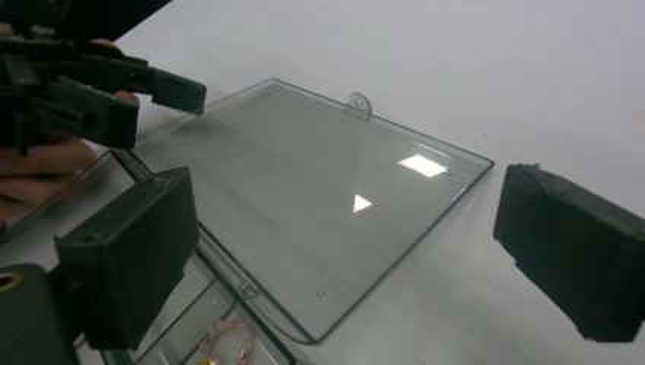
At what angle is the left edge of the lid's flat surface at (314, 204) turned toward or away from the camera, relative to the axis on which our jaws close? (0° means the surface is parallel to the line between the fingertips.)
away by 17 degrees
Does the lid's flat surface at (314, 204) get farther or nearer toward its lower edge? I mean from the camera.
nearer
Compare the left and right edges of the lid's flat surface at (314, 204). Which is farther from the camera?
left
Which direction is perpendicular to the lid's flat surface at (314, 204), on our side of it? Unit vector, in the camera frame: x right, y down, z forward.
[-0.29, -0.58, -0.76]
